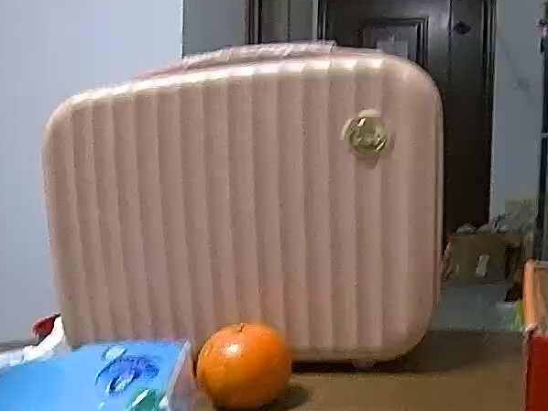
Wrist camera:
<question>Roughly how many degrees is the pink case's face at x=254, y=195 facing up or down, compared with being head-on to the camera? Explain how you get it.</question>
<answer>Normal (right, down, forward): x=-0.23, y=0.10, z=-0.97
Result: Down by 5 degrees</answer>
